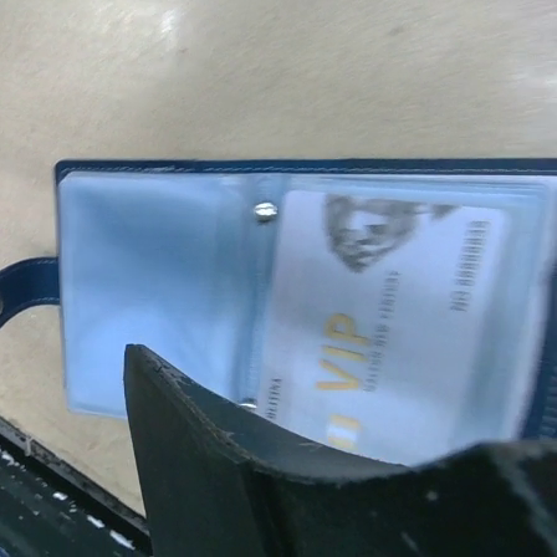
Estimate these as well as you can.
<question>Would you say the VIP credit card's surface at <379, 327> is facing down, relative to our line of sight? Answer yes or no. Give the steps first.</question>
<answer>Normal (right, down, forward): [-0.23, 0.24, -0.94]
Result: Yes.</answer>
